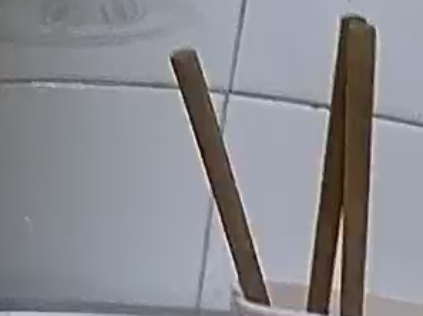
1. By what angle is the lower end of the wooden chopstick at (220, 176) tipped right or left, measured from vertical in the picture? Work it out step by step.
Ends: lower (257, 306); upper (182, 48)
Result: Right by 16 degrees
